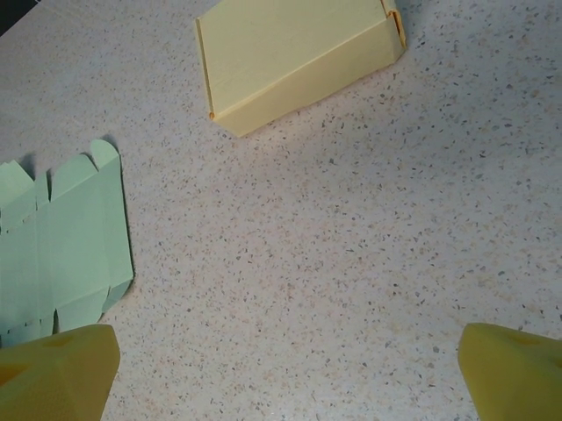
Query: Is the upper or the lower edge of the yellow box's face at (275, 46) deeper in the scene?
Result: upper
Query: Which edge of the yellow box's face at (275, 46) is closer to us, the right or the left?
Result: right
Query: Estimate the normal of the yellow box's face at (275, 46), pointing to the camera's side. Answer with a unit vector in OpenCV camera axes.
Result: x=-0.50, y=-0.14, z=-0.85
